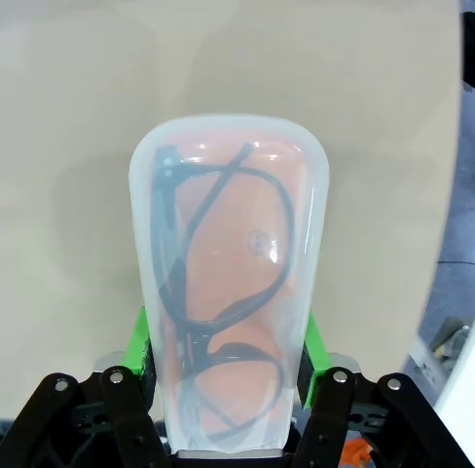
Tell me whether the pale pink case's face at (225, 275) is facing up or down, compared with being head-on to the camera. down
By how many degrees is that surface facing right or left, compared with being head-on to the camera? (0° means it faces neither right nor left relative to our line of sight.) right by 2 degrees
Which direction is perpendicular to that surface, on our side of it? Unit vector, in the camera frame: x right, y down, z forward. x=0.06, y=0.31, z=-0.95
